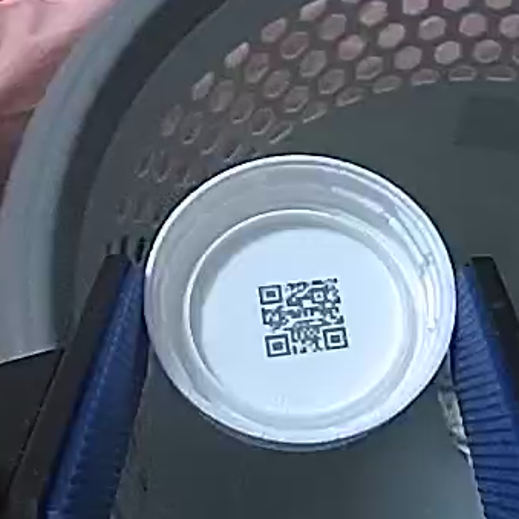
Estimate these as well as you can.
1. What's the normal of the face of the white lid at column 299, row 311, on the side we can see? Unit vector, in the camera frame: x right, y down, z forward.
[0.01, -0.22, -0.98]
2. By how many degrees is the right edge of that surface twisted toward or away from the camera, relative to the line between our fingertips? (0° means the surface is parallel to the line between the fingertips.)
away by 2 degrees
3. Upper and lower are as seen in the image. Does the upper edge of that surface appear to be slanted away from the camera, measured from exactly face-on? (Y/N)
Y
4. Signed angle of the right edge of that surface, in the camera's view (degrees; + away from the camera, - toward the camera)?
3
